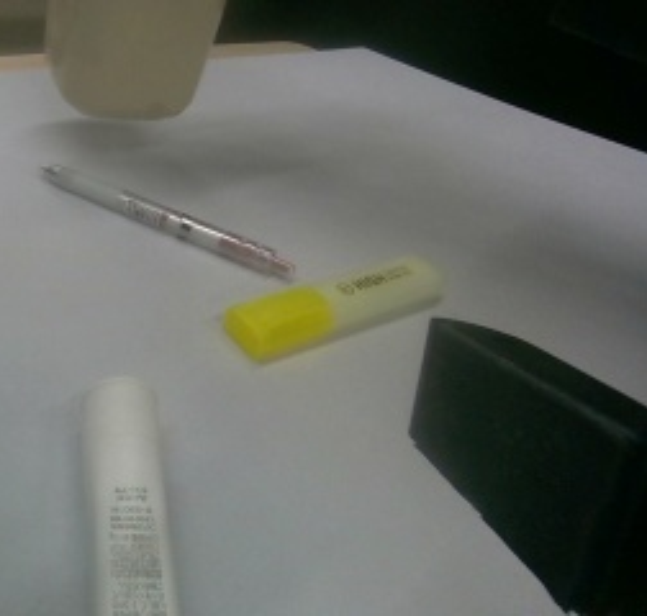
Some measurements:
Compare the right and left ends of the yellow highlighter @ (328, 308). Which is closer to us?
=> the left end
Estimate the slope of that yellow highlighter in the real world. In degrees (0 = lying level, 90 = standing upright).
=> 0 deg
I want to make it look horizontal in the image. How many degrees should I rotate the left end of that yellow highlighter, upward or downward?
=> turn it upward by 17 deg
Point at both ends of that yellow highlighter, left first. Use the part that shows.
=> (228, 338) and (441, 274)
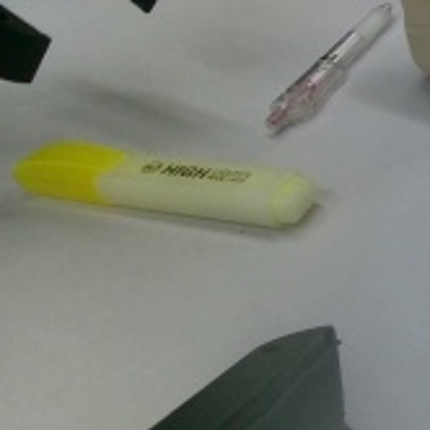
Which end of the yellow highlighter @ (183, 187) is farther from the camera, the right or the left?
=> the left end
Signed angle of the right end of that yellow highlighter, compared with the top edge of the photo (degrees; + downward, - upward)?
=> 8
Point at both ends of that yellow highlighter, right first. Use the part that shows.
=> (314, 206) and (14, 163)
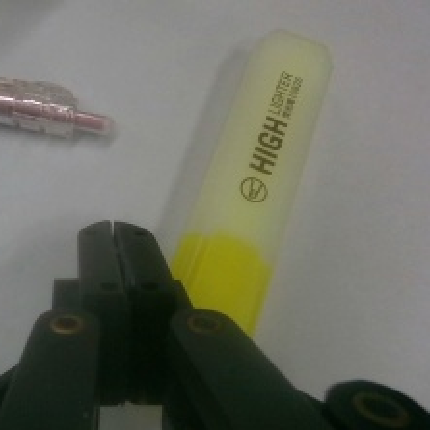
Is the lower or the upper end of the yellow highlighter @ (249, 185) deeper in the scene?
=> the upper end
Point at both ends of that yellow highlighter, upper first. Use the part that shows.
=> (297, 33) and (207, 318)
